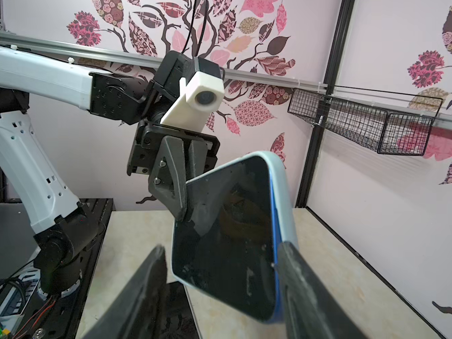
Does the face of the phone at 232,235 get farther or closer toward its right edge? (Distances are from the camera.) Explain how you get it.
Normal (right, down, forward): x=-0.88, y=-0.11, z=-0.47
Result: closer
